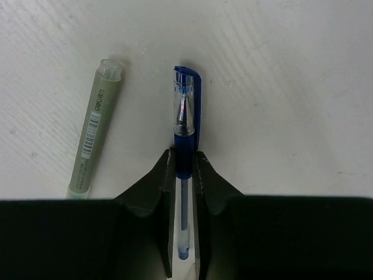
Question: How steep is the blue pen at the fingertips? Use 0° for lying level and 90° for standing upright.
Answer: 0°.

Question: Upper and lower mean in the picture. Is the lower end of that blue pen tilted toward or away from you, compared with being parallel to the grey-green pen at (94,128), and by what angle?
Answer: 7° away from me.

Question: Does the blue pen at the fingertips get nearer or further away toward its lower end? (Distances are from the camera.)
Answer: Further away.

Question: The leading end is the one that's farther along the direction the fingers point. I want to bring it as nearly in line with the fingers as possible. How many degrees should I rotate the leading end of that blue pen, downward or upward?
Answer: Turn it 73° downward.

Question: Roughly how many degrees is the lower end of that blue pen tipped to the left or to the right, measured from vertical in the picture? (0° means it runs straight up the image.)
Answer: 2° to the left.

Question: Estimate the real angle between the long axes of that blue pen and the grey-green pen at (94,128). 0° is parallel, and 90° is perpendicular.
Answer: 20°.

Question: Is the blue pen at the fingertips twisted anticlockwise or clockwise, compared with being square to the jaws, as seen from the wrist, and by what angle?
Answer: 3° clockwise.

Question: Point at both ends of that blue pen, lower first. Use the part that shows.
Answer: (182,259) and (190,66)

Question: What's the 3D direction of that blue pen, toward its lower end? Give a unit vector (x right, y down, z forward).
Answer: x=-0.03, y=0.80, z=0.60

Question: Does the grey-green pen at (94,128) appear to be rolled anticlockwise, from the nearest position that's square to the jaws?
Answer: No.

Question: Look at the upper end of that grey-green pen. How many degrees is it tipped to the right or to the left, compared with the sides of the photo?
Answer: 15° to the right.

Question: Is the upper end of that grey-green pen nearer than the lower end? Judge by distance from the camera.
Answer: Yes.

